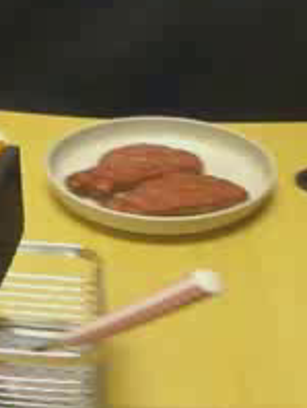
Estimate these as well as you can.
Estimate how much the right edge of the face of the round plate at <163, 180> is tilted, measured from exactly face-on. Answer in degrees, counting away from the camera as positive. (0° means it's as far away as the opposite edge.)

-4

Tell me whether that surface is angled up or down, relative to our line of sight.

Up

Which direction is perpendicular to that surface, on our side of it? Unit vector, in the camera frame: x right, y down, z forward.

x=-0.04, y=-0.84, z=-0.54

